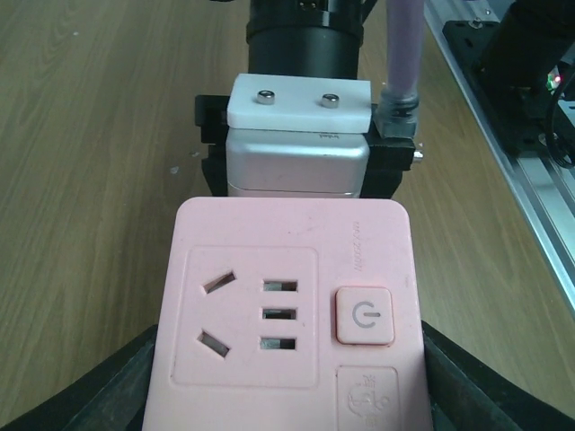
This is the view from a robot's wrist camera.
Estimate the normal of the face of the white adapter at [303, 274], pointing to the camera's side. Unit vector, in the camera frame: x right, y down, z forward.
[-0.02, -0.41, -0.91]
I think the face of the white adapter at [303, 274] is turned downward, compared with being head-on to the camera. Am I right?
no
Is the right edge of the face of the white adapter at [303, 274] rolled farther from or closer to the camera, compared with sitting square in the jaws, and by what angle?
closer by 1°
